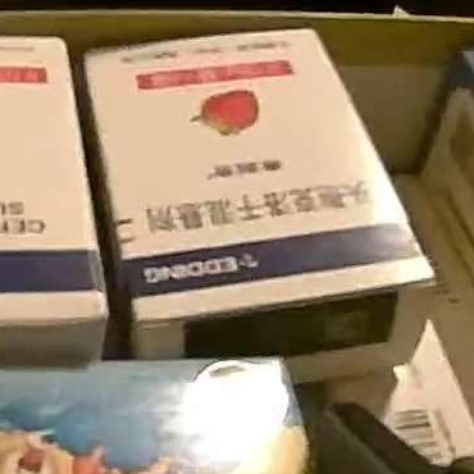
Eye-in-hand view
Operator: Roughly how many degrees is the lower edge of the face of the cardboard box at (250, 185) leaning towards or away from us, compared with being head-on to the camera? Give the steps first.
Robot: Normal (right, down, forward): [0.08, -0.68, -0.73]
Result: 46 deg towards us
